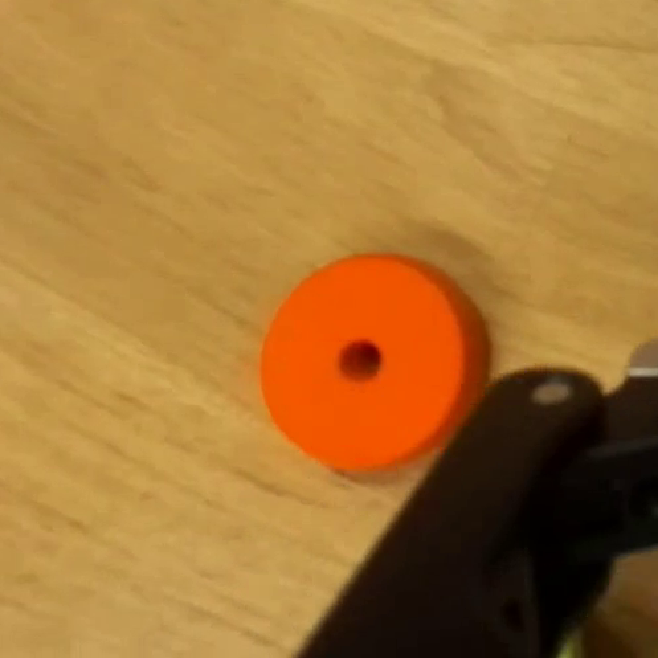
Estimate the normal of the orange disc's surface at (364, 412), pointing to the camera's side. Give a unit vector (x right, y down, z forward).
x=-0.45, y=-0.02, z=-0.89
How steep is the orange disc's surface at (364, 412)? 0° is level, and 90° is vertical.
1 degree
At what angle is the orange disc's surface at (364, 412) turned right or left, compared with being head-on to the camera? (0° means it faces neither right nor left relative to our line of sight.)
25 degrees left
